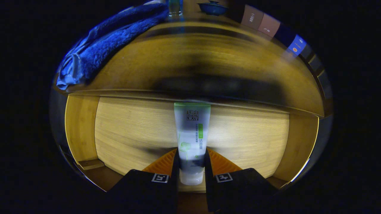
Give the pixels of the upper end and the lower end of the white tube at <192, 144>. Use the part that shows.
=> <194, 102> and <190, 185>
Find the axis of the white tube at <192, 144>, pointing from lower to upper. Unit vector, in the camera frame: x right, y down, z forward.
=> [0.03, -1.00, -0.05]
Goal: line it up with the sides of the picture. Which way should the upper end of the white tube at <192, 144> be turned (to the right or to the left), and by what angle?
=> Turn it to the left by 2°
